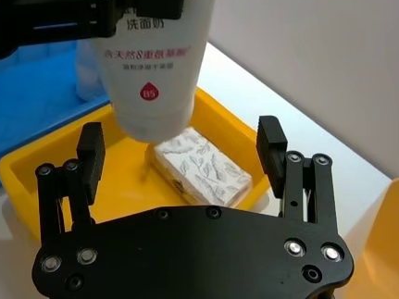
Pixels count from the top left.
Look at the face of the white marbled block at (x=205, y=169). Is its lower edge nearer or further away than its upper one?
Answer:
Nearer.
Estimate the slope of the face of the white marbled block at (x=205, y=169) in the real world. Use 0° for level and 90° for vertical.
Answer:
2 degrees.
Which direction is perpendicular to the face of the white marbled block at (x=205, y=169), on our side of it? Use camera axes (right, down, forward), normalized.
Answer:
(0.27, -0.60, -0.75)
